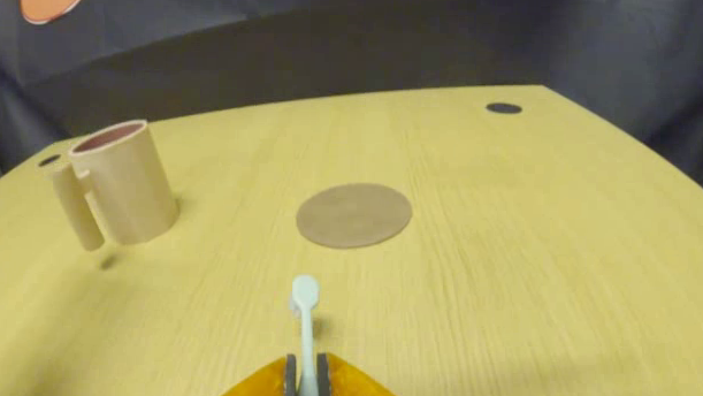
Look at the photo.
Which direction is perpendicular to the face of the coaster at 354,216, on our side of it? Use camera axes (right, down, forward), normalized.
(-0.09, -0.85, -0.51)
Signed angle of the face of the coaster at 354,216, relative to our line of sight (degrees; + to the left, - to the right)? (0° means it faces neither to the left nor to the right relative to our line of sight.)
9
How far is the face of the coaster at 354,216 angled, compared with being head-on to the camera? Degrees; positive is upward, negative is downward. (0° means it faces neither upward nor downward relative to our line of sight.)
56
